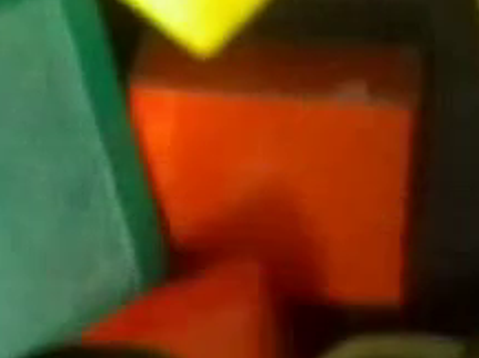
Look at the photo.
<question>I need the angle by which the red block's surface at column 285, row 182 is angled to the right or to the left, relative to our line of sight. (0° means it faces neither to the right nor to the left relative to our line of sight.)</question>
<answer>Left by 5 degrees.</answer>
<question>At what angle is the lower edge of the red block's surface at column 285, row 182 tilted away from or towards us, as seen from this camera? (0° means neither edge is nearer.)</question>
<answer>Away by 27 degrees.</answer>
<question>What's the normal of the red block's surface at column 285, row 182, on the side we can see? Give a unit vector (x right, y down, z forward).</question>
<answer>x=-0.11, y=0.44, z=-0.89</answer>
